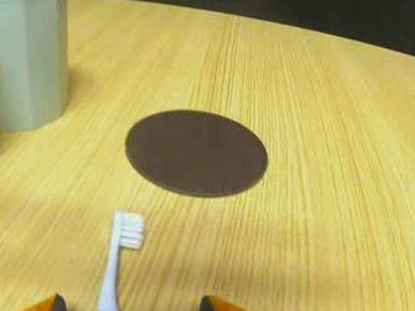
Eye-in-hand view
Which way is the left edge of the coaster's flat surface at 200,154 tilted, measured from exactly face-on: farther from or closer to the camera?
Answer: closer
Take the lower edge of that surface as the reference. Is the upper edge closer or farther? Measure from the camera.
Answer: farther
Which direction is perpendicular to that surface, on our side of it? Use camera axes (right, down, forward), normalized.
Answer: [0.17, -0.76, -0.63]
